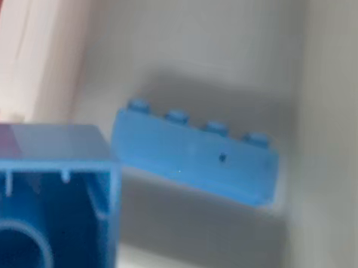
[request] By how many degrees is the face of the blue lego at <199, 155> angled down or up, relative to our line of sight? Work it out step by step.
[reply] Normal (right, down, forward): x=0.07, y=-0.11, z=-0.99
Result: 4 degrees up.
